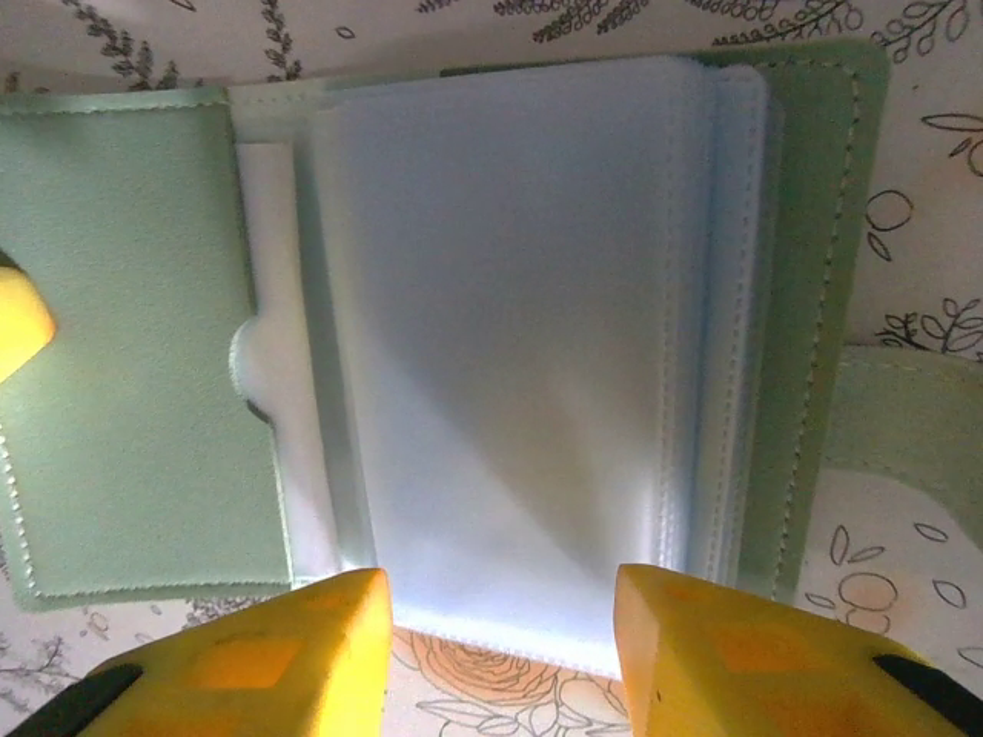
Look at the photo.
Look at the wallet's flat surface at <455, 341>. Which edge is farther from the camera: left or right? Left
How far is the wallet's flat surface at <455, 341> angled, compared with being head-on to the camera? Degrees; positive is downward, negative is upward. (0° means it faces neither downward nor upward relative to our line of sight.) 18
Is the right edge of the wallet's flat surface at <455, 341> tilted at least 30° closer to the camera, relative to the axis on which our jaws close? No
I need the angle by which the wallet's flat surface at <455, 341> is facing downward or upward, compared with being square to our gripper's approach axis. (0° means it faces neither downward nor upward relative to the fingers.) Up by 5°
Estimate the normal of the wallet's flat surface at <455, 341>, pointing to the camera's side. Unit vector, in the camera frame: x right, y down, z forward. (-0.29, 0.33, -0.90)
